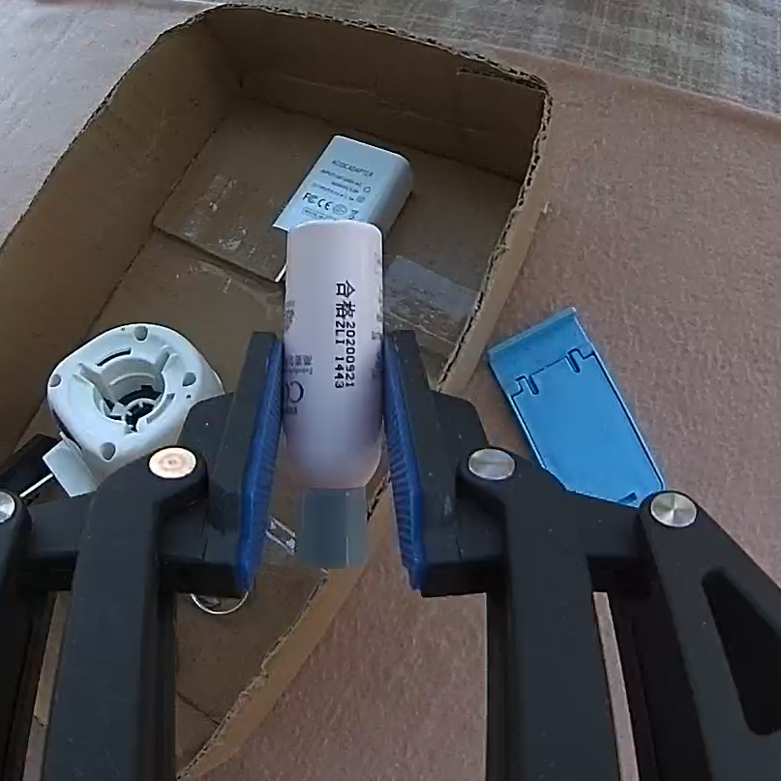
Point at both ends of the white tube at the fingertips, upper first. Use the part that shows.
(x=331, y=220) and (x=337, y=567)
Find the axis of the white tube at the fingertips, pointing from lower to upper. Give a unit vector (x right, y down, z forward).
x=-0.02, y=-0.99, z=-0.14
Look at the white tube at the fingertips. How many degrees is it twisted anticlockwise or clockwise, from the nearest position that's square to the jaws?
anticlockwise by 1 degree
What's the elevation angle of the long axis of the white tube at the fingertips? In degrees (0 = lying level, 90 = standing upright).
20 degrees
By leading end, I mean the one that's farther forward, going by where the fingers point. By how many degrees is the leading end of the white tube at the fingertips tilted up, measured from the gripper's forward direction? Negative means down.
64
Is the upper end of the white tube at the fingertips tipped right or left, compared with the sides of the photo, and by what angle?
left by 1 degree
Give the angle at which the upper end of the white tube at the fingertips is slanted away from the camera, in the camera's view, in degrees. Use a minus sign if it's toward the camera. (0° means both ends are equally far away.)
-9
